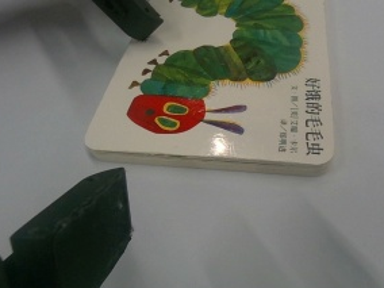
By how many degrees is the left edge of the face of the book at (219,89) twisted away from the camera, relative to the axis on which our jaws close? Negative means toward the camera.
4

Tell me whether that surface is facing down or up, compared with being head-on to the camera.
Up

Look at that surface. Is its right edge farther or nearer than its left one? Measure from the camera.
Nearer

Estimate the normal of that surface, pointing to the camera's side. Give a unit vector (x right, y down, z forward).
(-0.18, -0.59, -0.79)

